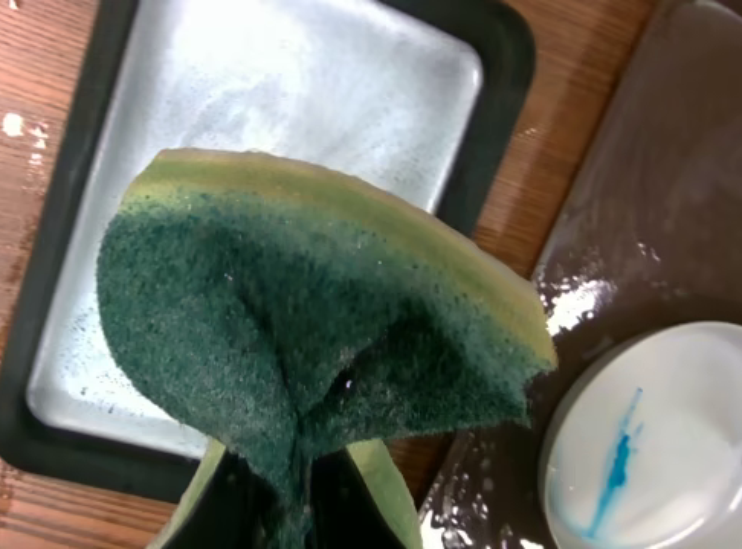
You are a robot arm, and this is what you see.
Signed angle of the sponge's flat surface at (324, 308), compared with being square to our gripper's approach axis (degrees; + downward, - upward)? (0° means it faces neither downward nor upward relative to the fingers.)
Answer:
-13
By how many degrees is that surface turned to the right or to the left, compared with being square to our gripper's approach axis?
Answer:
to the left by 3 degrees
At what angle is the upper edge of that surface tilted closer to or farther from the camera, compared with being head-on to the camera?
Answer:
closer to the camera by 17 degrees
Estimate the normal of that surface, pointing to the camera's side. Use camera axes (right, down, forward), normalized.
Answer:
[0.11, 0.22, -0.97]
